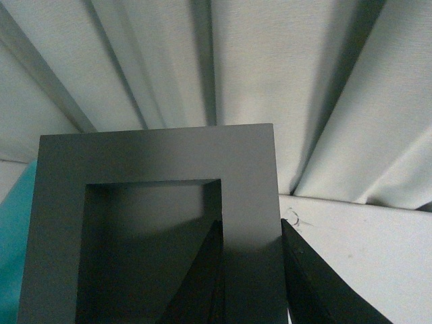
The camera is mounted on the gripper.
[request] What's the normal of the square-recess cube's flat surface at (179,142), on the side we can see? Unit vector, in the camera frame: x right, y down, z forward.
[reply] (-0.06, -0.25, -0.97)
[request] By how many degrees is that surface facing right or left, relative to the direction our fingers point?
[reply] Left by 6°.
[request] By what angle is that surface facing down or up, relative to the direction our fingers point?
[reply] Up by 44°.
